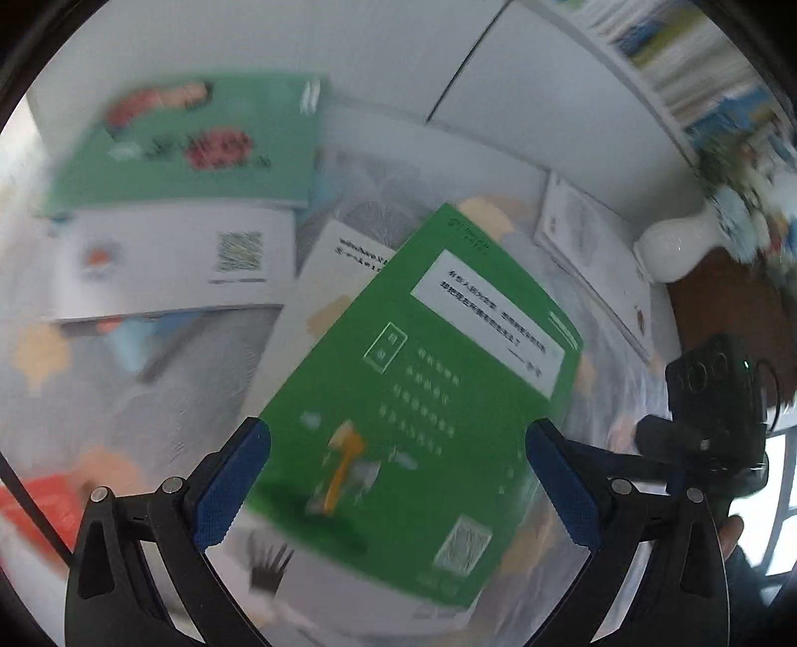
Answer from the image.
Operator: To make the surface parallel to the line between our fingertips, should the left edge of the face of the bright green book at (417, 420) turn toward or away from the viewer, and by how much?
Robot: Turn it 20 degrees away from the viewer
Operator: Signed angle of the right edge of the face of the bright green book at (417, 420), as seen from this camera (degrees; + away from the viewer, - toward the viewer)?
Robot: 25
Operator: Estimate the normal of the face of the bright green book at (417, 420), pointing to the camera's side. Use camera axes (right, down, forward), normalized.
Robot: x=0.37, y=-0.30, z=-0.88
